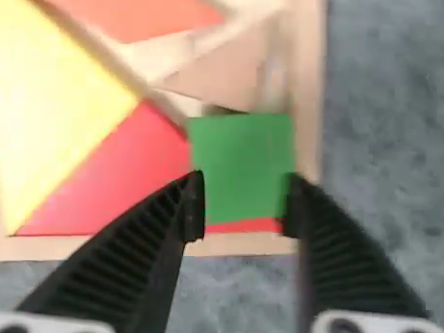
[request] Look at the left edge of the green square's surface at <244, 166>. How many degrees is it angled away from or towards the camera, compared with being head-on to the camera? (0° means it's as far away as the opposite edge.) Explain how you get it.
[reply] Normal (right, down, forward): (0.06, 0.22, -0.97)
Result: towards by 6°
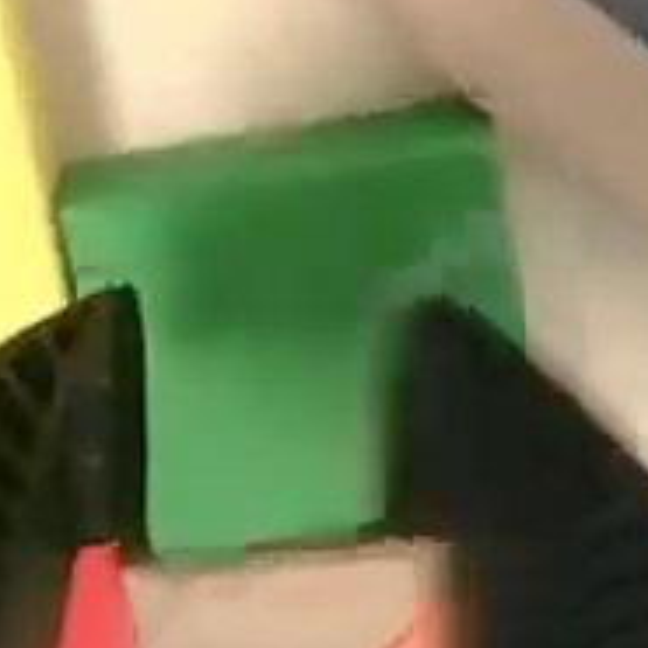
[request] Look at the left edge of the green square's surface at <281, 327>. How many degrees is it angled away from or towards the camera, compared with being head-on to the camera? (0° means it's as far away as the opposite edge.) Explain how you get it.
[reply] Normal (right, down, forward): (0.05, 0.51, -0.86)
Result: towards by 2°
